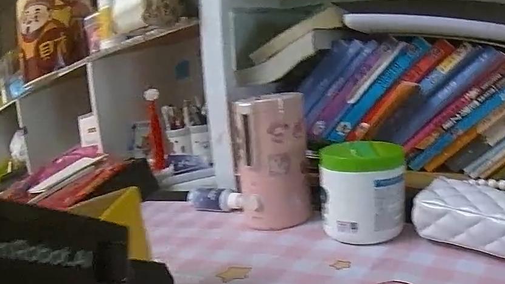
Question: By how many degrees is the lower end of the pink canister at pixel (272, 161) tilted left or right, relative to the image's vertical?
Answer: right by 5 degrees

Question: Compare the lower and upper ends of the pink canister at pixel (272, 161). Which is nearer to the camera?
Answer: the upper end

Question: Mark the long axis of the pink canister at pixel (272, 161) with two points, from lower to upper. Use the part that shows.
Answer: (279, 229) and (267, 94)

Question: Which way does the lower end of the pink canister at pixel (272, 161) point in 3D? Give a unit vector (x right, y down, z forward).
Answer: [0.13, 0.98, 0.15]

